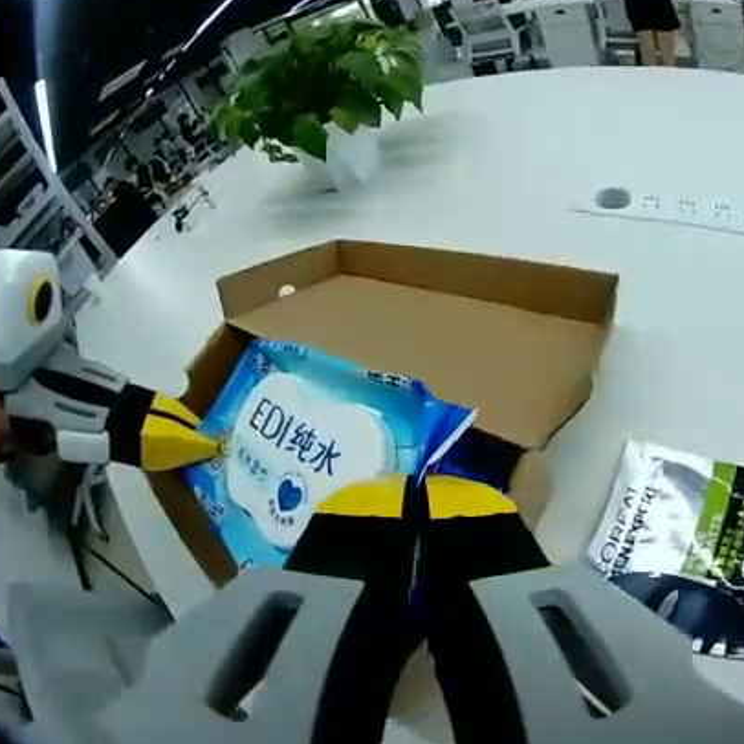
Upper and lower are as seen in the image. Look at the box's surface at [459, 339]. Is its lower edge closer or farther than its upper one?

Closer

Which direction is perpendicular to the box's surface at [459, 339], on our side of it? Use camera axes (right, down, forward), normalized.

x=-0.11, y=-0.86, z=-0.50

